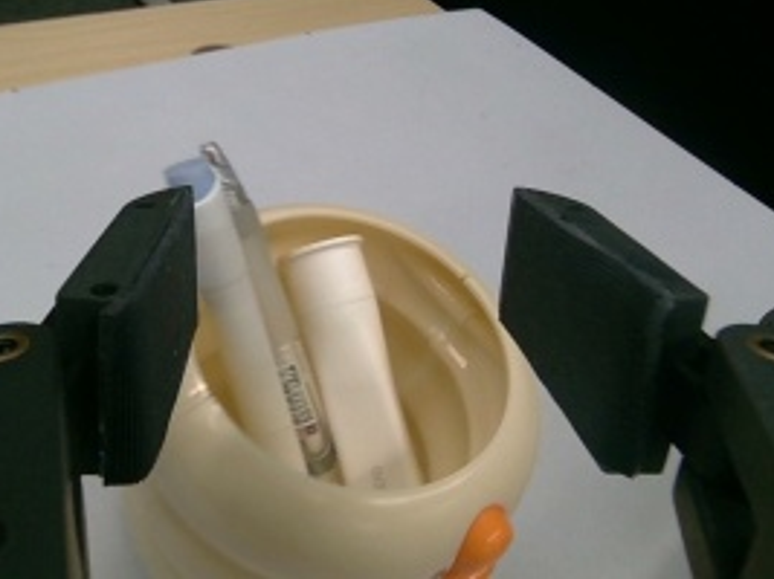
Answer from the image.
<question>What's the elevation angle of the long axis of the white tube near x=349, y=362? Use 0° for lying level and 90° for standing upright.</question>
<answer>29°.</answer>
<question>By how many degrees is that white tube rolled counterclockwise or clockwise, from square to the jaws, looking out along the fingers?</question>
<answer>15° counterclockwise.</answer>
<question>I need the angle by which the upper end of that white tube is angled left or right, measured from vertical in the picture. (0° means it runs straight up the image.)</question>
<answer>14° left.</answer>
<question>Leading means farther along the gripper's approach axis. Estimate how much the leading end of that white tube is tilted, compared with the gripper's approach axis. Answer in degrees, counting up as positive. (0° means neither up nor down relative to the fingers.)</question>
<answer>62</answer>
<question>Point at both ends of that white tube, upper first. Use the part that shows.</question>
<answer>x=319, y=241 and x=382, y=493</answer>
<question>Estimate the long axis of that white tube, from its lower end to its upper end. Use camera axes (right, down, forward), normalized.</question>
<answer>[-0.25, -0.97, 0.06]</answer>
